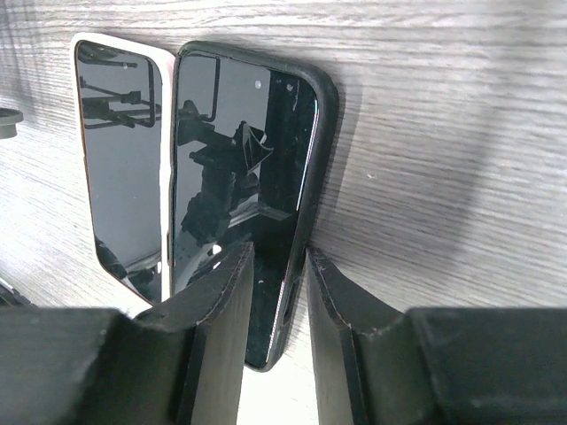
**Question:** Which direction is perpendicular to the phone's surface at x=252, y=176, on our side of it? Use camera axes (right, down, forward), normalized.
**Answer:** x=-0.53, y=0.31, z=-0.79

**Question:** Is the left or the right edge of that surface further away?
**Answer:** Left

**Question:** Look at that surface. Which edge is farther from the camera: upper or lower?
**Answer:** Lower

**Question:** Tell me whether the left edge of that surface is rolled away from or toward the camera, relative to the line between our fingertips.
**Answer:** Away

